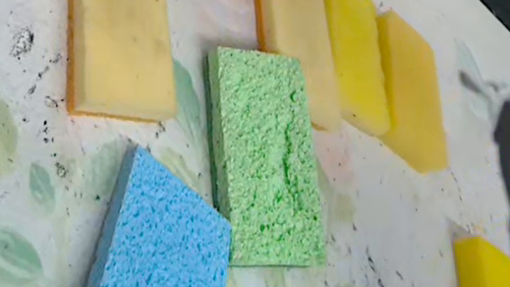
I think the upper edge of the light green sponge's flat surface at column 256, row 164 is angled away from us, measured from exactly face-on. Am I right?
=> yep
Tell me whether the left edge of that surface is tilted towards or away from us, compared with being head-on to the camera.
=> towards
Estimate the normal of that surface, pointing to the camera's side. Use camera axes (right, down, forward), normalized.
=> x=0.54, y=-0.21, z=-0.81
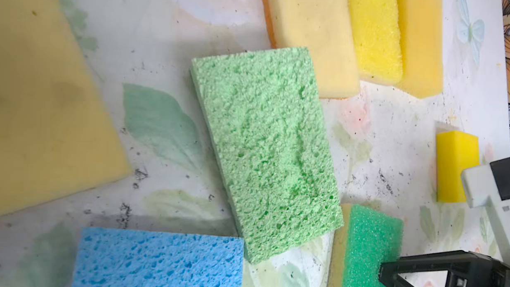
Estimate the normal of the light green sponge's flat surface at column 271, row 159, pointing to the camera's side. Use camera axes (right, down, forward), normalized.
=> x=0.23, y=-0.04, z=-0.97
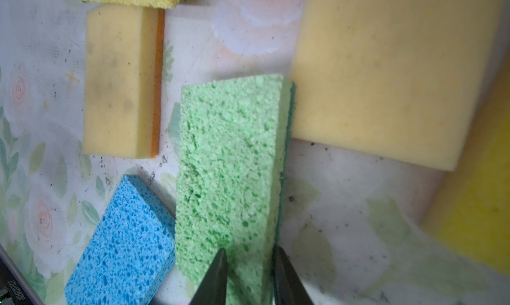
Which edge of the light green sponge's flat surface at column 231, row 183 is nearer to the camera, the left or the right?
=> right
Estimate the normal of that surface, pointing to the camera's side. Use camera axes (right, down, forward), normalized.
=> x=-0.56, y=0.04, z=-0.83
